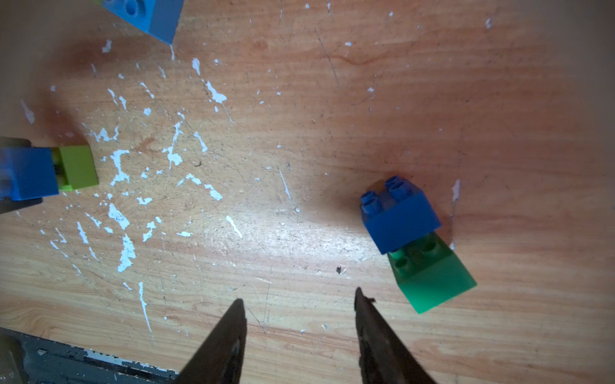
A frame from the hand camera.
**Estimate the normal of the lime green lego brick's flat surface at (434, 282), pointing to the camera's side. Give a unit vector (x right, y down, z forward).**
x=-0.17, y=0.21, z=-0.96

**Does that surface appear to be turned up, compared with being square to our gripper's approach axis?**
Yes.

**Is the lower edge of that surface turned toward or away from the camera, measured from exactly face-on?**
Away.

